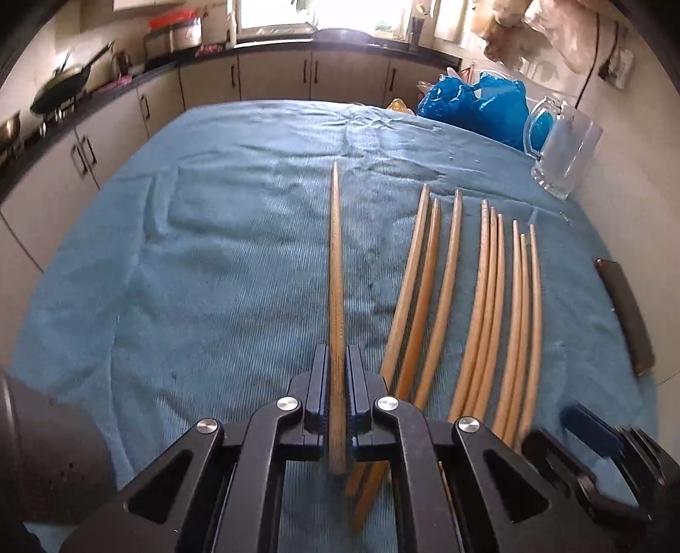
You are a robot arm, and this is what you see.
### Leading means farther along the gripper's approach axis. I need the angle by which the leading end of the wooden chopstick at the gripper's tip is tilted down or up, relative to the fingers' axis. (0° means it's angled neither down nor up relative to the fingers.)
40 degrees up

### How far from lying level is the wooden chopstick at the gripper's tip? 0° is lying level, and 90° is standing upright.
1 degree

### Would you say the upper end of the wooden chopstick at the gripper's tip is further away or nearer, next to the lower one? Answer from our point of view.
Further away

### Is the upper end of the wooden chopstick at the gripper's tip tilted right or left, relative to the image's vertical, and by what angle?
1 degree left

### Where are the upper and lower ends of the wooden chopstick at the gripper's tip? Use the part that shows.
<334, 162> and <338, 474>

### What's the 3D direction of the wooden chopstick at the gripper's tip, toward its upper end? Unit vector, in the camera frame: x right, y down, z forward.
(-0.02, -0.80, 0.60)

